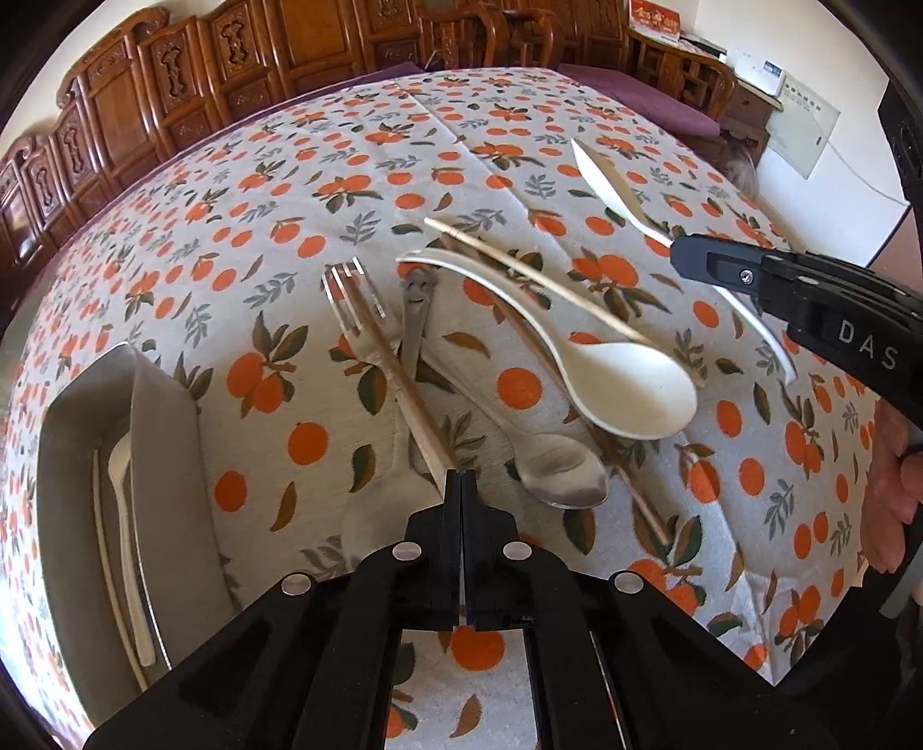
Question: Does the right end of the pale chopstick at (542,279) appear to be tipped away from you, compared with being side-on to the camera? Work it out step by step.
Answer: Ends: right (655,351); left (423,219)
Axis, left to right (right, down, forward): (0.78, 0.55, -0.31)
Result: No

